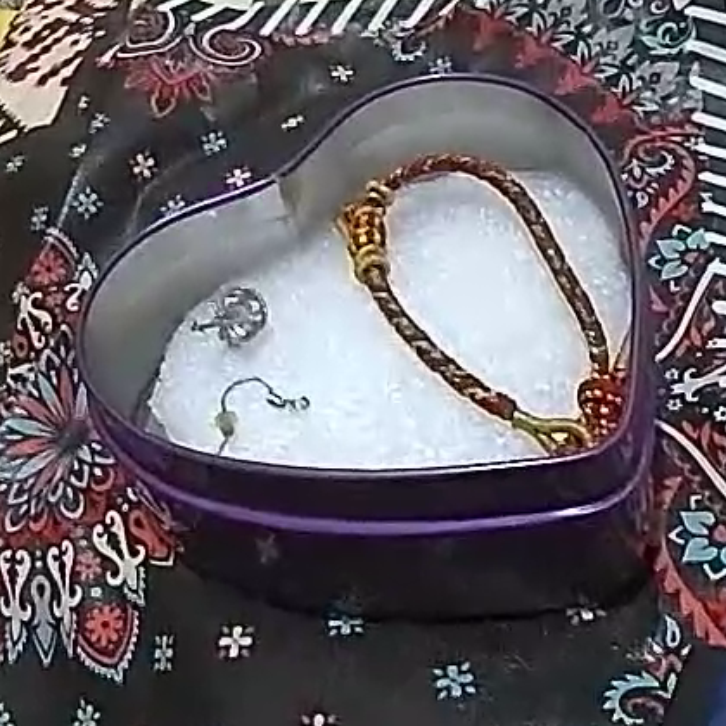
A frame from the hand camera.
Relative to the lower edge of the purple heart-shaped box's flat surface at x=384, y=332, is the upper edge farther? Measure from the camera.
yes

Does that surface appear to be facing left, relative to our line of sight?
yes

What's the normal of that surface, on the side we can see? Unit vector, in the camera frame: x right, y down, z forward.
[-0.24, -0.63, -0.74]

